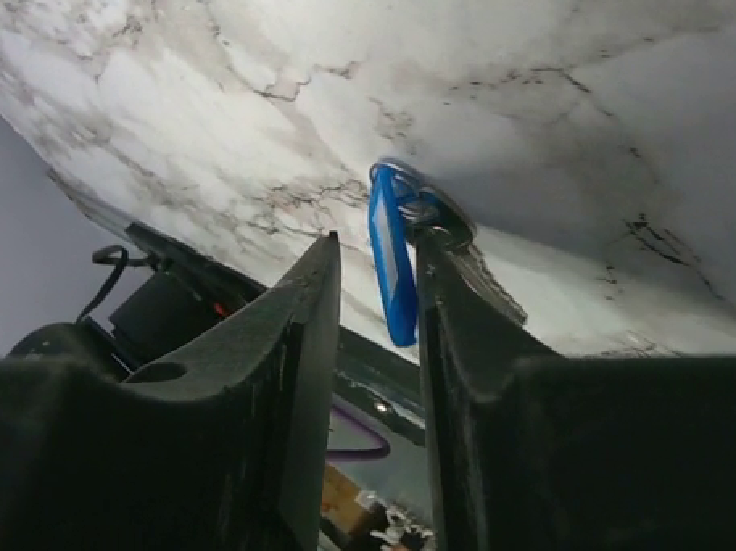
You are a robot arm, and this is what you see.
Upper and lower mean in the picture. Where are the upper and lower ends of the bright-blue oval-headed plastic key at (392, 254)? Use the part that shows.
(377, 166) and (409, 345)

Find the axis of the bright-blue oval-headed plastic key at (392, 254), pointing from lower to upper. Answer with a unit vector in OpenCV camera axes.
[-0.15, -0.91, 0.38]

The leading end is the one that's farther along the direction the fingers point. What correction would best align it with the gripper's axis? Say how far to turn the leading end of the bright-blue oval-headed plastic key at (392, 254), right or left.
Turn it 9 deg right

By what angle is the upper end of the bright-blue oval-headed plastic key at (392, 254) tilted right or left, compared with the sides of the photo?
10 deg left

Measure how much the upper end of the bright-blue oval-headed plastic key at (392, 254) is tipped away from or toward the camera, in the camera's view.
24 deg away

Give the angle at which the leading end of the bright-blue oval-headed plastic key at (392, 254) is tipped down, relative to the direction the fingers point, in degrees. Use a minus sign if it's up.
-9

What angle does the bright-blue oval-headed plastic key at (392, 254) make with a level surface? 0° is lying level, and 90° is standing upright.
43 deg

